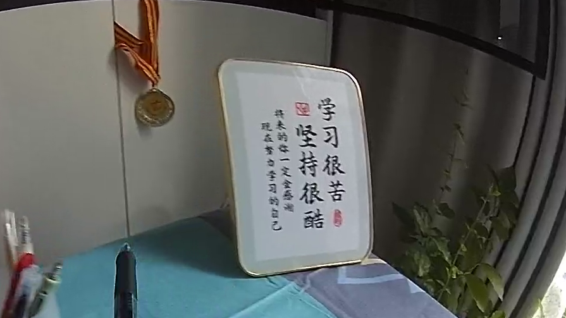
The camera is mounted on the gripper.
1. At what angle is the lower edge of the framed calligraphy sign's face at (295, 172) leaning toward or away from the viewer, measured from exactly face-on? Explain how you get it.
Normal (right, down, forward): [0.50, -0.09, -0.86]
Result: Toward by 3 degrees.
